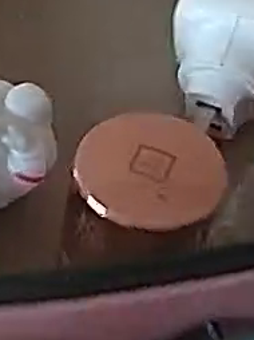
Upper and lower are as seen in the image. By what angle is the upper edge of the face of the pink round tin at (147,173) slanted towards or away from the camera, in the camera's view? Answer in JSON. {"direction": "away", "degrees": 39}
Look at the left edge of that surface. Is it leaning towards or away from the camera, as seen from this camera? towards
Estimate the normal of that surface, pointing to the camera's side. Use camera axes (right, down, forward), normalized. x=0.14, y=-0.62, z=-0.77
